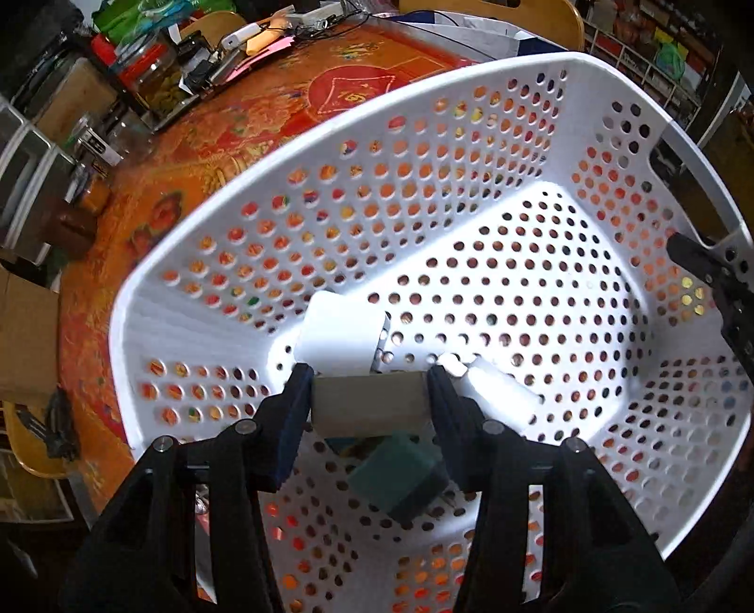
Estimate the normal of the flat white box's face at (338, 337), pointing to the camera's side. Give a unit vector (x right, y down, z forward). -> [-0.13, -0.21, -0.97]
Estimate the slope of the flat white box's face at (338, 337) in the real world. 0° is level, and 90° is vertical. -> 4°
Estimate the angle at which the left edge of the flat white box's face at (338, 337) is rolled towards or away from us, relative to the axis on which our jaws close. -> Away by 10°
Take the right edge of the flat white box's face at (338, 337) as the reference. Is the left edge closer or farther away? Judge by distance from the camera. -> Farther away
